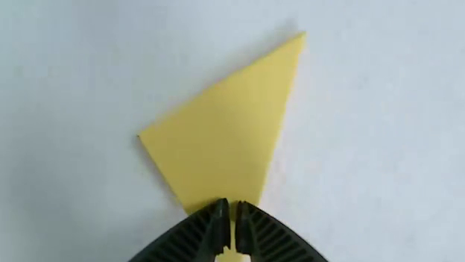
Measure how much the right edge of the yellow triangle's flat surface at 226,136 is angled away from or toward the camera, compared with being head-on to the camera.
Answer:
7 degrees toward
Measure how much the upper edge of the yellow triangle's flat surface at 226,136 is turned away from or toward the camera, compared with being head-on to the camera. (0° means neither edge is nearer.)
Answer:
8 degrees toward
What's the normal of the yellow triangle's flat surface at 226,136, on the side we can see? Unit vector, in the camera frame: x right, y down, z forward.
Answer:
x=-0.11, y=0.12, z=-0.99
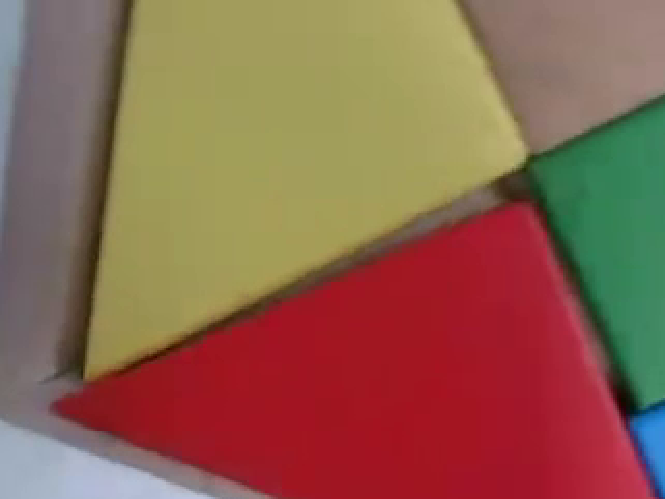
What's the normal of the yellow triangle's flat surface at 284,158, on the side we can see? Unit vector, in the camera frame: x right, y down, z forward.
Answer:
x=-0.31, y=0.18, z=-0.94
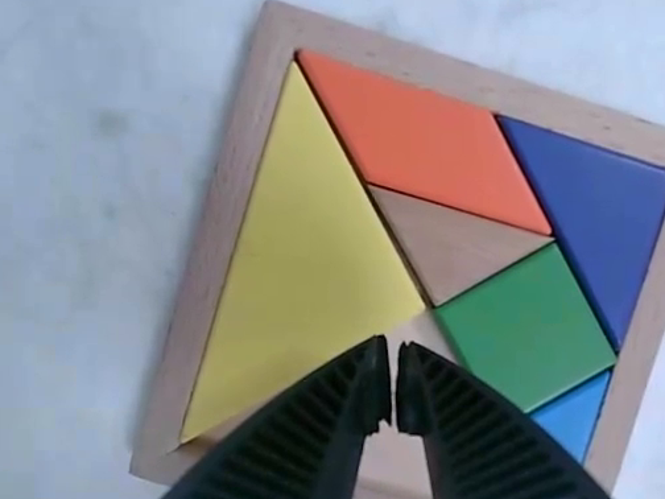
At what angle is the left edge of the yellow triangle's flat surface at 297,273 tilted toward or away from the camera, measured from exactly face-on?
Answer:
10 degrees away
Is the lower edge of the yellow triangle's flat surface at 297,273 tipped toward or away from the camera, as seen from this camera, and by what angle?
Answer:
3 degrees away
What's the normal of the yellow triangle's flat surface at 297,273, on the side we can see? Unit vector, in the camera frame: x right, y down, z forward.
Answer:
x=-0.11, y=0.00, z=-0.99
